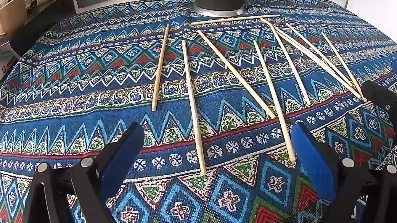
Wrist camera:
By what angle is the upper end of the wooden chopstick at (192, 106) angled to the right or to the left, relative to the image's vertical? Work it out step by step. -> Ends: upper (183, 39); lower (204, 173)
Result: 9° left
